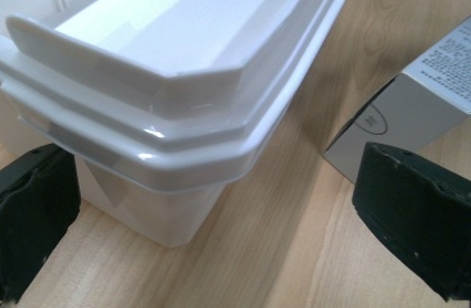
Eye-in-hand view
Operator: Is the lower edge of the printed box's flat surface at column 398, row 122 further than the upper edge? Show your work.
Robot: Normal (right, down, forward): [-0.68, 0.56, -0.47]
Result: Yes
